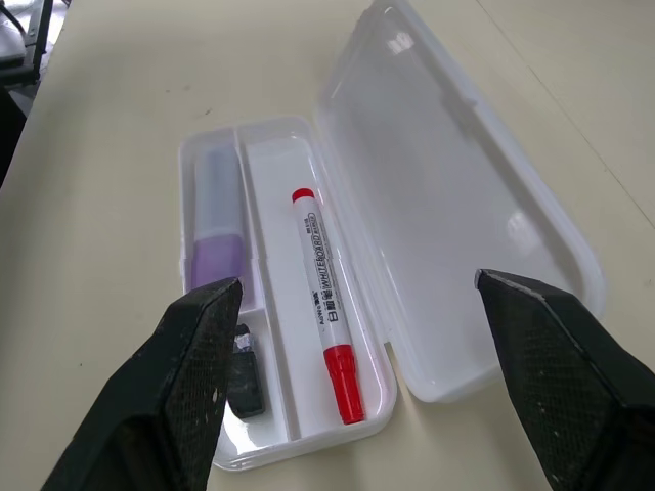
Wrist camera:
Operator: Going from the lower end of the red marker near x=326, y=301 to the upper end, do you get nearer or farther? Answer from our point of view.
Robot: Farther.
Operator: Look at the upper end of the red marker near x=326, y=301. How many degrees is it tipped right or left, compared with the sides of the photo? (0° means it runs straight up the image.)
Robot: Left by 13°.
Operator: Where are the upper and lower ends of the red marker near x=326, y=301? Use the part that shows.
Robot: x=301, y=188 and x=353, y=423
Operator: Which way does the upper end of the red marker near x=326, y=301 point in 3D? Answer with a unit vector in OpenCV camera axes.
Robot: x=-0.19, y=-0.78, z=0.59
